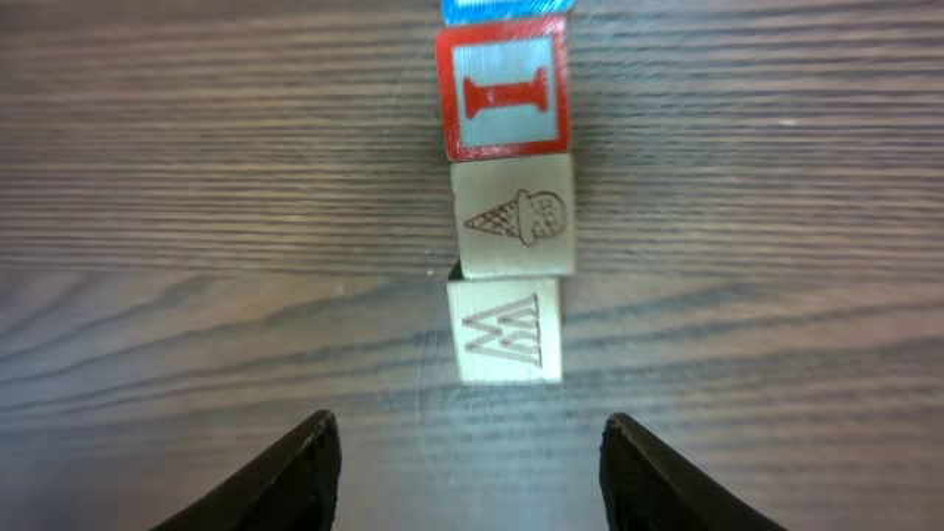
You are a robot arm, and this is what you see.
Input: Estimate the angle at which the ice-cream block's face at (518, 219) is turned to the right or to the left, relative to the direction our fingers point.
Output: To the left by 8°
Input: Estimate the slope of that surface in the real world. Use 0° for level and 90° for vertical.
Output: 0°
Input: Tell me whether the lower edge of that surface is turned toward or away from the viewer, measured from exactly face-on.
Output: Away from the viewer
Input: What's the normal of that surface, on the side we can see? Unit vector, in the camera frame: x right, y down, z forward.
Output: x=-0.14, y=0.29, z=-0.95
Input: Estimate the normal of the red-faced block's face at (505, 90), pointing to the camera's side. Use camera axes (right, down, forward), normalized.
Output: x=-0.15, y=0.30, z=-0.94
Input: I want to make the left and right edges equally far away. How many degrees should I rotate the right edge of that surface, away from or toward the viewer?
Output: Turn it away from the viewer by 5°
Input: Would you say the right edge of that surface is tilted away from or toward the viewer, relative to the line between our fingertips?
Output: Toward the viewer
